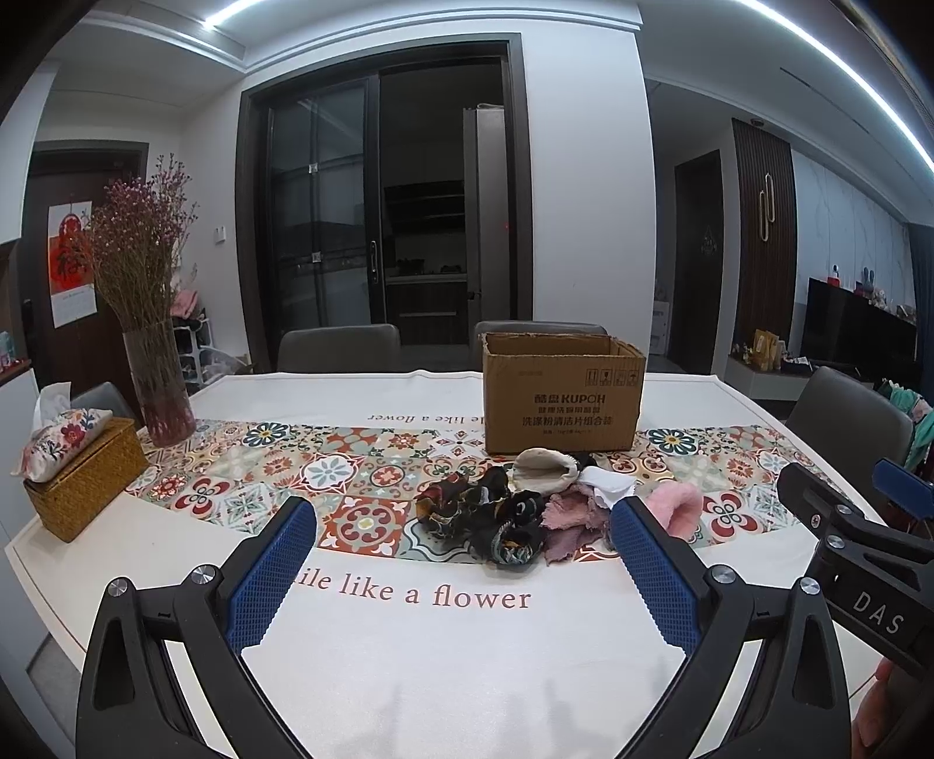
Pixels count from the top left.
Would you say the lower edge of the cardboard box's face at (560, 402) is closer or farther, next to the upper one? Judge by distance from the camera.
Farther

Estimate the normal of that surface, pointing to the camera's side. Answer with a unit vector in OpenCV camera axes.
x=-0.04, y=0.34, z=-0.94

